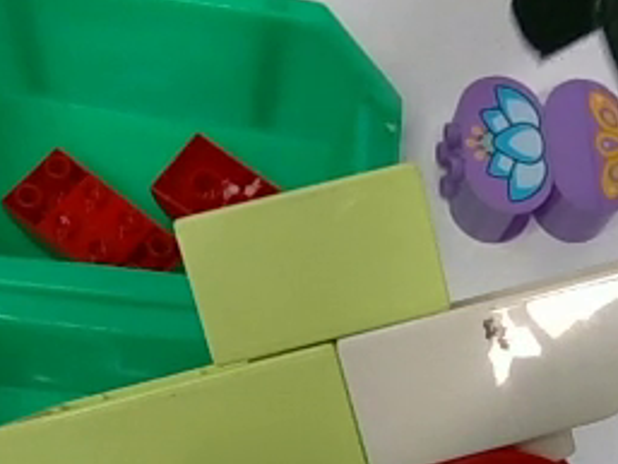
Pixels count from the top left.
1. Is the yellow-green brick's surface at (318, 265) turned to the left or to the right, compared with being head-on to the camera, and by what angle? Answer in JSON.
{"direction": "left", "degrees": 3}
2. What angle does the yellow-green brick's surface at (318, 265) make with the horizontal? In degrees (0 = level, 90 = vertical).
26 deg
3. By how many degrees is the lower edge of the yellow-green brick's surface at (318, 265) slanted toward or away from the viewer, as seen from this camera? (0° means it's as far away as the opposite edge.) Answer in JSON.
{"direction": "away", "degrees": 3}
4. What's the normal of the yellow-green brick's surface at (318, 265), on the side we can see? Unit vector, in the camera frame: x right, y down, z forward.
(-0.06, 0.01, -1.00)
